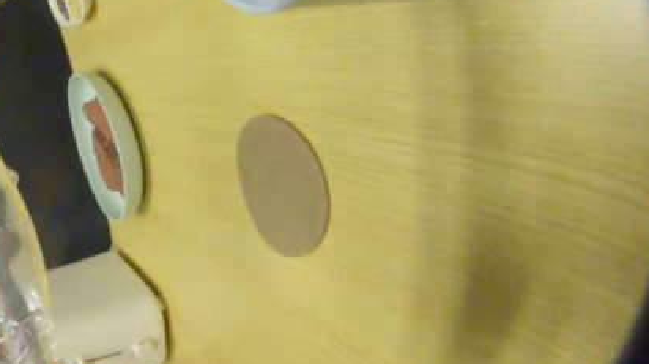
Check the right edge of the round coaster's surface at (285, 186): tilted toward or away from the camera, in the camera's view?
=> Toward.
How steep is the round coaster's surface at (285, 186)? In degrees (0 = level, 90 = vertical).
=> 0°.
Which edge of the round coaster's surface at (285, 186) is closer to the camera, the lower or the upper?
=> Upper.
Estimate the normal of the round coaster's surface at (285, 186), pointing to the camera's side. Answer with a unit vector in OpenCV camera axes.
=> (-0.78, 0.23, -0.59)
